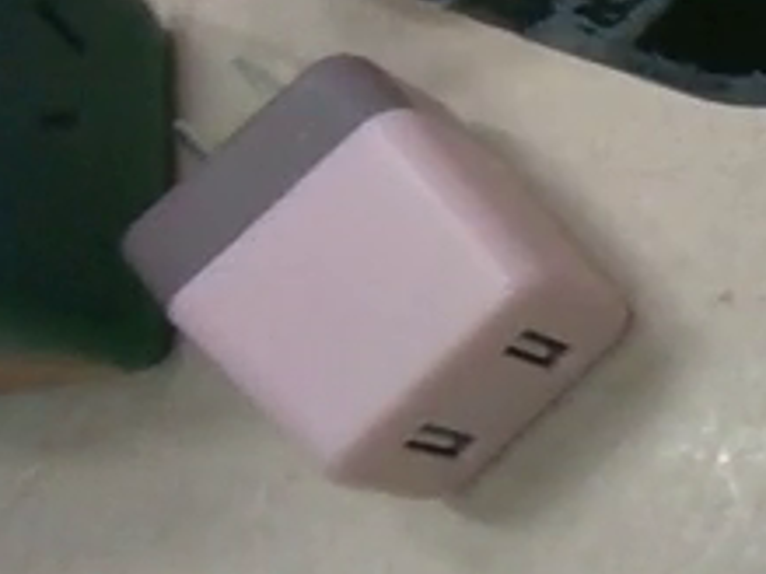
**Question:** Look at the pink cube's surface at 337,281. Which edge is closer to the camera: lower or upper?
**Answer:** Lower.

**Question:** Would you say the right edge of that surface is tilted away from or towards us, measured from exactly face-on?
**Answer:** Towards.

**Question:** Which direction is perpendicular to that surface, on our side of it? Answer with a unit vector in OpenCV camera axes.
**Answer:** x=-0.52, y=-0.22, z=-0.83

